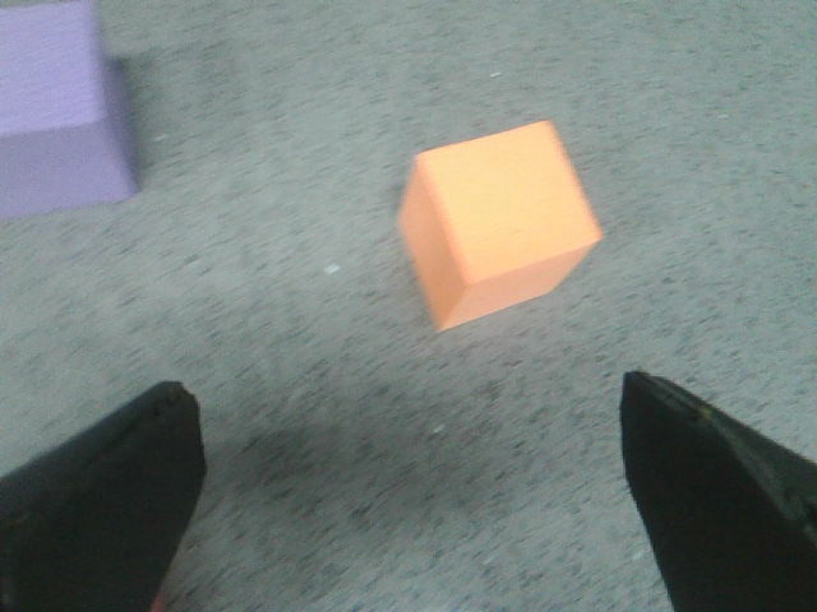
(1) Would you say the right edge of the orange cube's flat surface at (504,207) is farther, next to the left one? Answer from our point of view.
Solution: Yep.
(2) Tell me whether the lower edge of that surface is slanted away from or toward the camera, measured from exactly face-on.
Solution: Toward the camera.
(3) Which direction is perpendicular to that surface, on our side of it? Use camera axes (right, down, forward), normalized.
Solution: [0.13, -0.32, -0.94]
